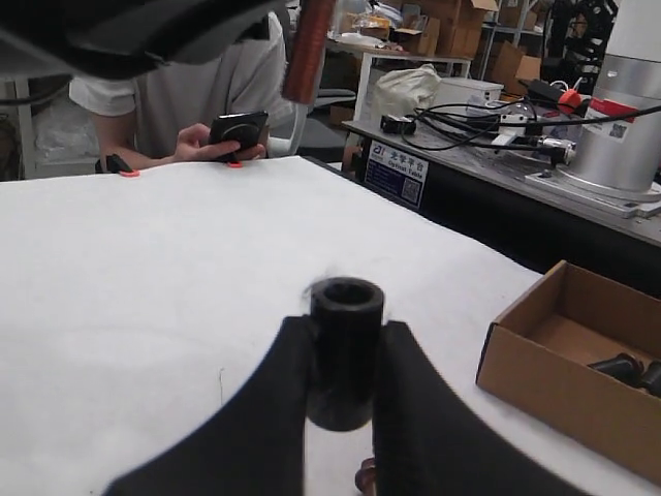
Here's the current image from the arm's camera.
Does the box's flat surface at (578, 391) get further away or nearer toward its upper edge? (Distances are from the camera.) Nearer.
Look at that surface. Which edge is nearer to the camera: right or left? Right.
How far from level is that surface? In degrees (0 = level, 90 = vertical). 88 deg.
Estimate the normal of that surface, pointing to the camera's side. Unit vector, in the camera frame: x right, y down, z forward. (-0.62, 0.25, -0.74)
